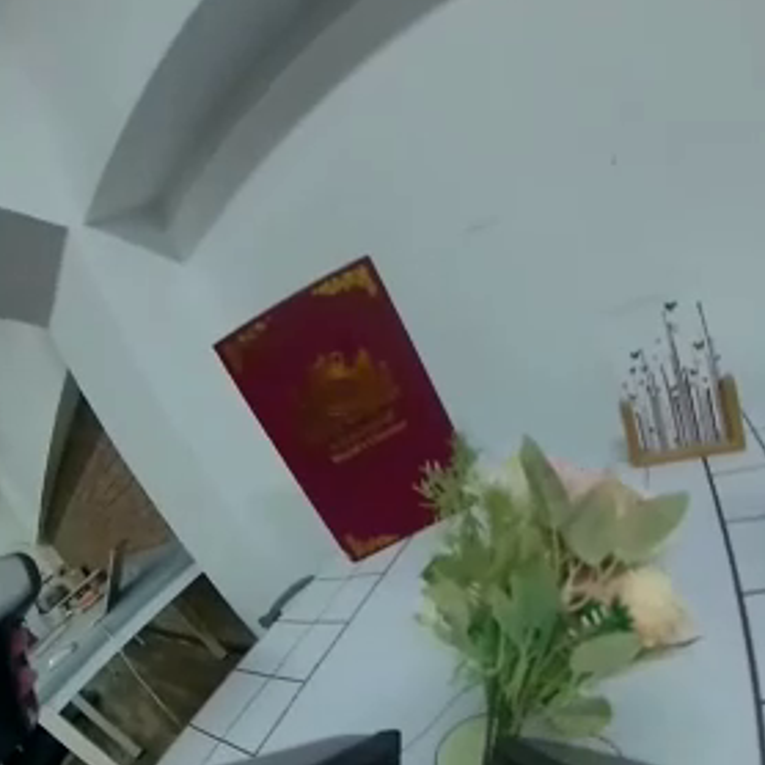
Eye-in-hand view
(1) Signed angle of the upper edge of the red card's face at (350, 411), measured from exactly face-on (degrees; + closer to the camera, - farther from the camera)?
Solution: 9
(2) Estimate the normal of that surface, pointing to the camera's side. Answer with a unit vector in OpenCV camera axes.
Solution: x=-0.02, y=0.09, z=-1.00
